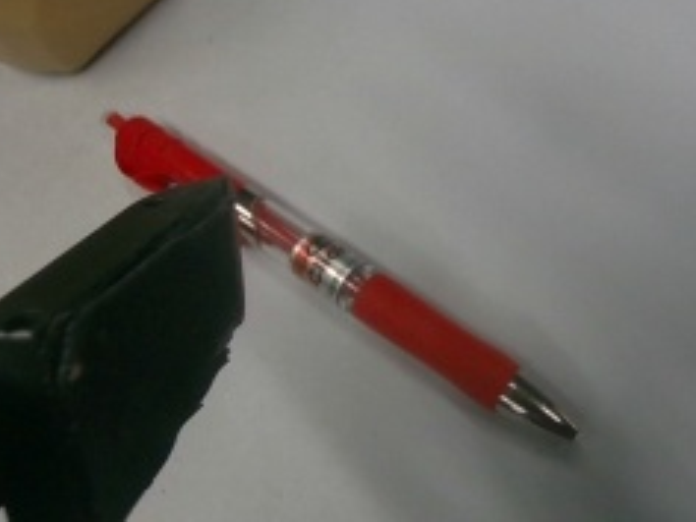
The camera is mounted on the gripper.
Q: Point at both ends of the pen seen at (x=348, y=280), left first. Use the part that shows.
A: (x=107, y=116) and (x=577, y=433)
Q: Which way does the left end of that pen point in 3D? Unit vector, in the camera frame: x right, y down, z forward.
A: x=-0.74, y=-0.50, z=0.44
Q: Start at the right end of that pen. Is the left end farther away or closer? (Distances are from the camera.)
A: Farther away.
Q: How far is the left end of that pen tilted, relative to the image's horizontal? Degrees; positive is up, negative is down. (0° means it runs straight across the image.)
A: 34
